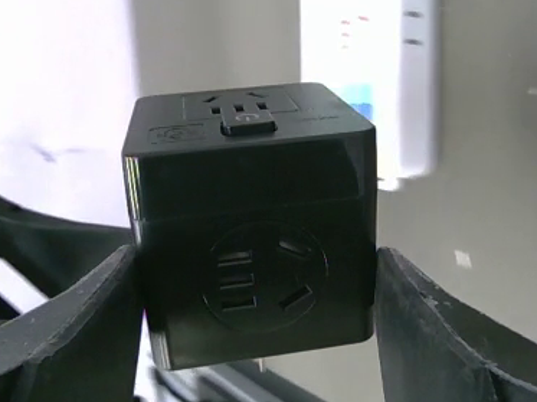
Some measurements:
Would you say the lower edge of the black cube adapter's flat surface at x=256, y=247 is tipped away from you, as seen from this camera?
Yes
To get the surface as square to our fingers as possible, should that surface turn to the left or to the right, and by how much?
Turn it 10 degrees to the left
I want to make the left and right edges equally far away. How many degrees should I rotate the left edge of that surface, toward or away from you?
Turn it 7 degrees away from me
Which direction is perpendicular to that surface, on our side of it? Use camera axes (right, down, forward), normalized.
(0.14, 0.30, -0.94)
